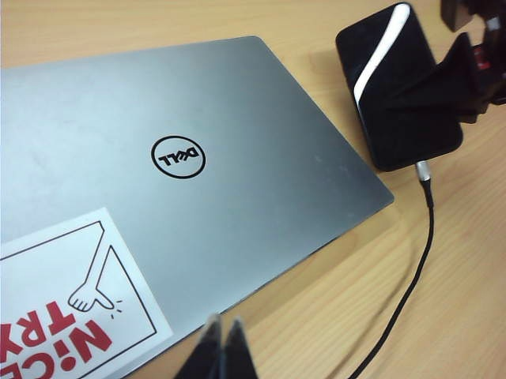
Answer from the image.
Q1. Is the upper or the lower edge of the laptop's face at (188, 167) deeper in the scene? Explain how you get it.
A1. Normal (right, down, forward): [0.33, -0.53, -0.78]
Result: The upper edge.

